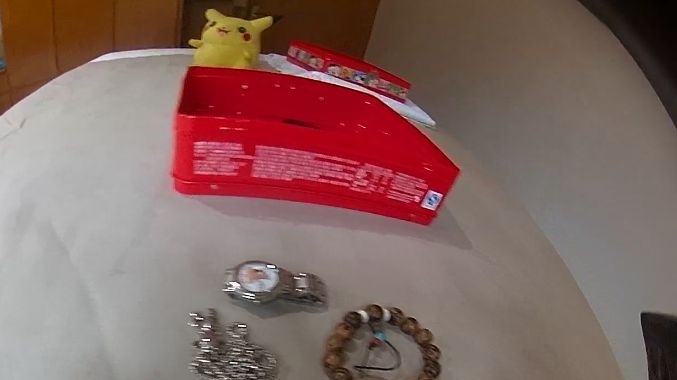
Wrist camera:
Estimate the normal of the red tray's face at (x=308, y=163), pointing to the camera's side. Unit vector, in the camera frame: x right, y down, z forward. (0.29, 0.50, -0.82)
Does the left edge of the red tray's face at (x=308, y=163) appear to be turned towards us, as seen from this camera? Yes
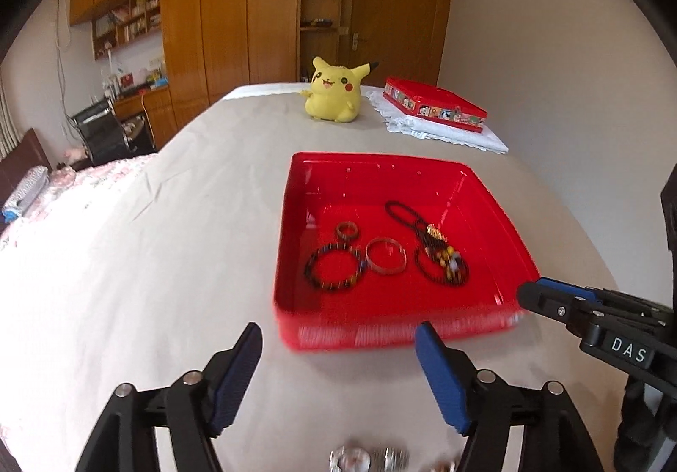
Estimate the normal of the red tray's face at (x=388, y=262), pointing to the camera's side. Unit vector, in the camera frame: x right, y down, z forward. (0.06, -0.70, -0.72)
